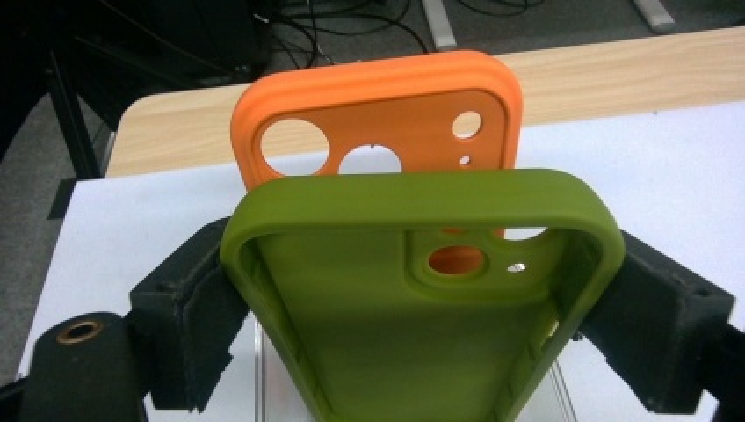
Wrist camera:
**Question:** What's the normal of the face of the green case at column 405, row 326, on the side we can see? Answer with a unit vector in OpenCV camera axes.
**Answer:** [-0.02, 0.64, -0.77]

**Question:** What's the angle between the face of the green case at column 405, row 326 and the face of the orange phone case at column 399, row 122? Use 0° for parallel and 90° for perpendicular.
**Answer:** 5 degrees

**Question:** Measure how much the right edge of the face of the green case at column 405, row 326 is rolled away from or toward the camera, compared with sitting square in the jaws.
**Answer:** toward by 1 degree

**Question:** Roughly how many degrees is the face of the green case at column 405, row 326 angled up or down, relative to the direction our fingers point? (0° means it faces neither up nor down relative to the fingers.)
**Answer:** down by 22 degrees

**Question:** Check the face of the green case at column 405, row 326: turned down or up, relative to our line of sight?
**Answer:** down

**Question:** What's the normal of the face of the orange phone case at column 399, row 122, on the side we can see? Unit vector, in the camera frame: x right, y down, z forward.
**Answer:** [0.05, 0.61, -0.79]

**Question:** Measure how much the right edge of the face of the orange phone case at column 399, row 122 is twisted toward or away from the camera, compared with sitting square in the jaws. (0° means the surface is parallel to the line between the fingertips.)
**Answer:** away by 3 degrees

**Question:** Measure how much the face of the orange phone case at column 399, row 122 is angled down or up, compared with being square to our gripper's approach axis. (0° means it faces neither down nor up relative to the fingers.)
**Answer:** down by 20 degrees

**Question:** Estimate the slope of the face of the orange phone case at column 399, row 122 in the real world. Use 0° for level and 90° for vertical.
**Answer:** 66 degrees

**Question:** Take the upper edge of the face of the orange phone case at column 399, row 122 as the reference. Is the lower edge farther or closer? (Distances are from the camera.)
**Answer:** farther

